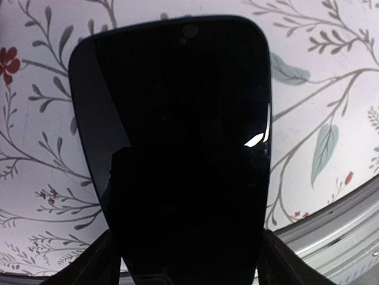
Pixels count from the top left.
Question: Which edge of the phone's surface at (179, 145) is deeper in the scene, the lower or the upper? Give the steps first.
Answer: Normal (right, down, forward): x=0.02, y=0.28, z=-0.96
Result: lower

